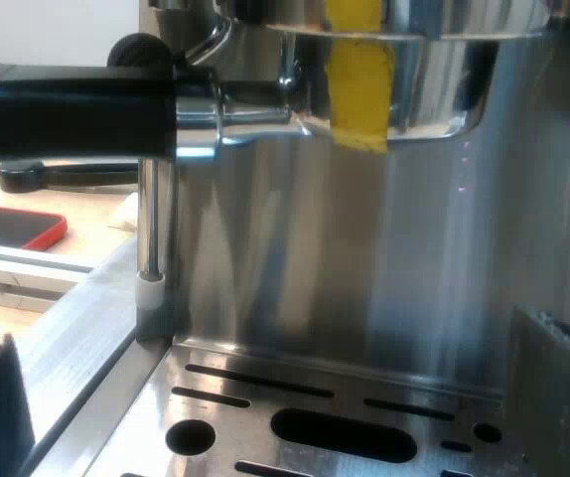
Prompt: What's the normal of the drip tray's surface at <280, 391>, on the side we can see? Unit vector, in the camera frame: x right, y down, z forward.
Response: x=0.04, y=-0.91, z=-0.41

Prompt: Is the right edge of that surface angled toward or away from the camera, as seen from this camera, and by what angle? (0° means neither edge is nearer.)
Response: 4° away from the camera.

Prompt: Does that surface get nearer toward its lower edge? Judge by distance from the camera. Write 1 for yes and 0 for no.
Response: 1

